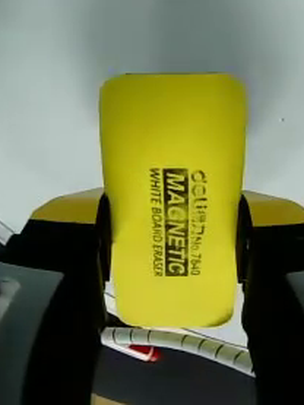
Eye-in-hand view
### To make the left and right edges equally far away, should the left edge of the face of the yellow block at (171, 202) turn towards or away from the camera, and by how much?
0°.

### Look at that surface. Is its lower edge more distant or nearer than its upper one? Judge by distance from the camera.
More distant.

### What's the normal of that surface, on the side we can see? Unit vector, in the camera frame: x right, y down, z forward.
x=-0.06, y=0.37, z=-0.93

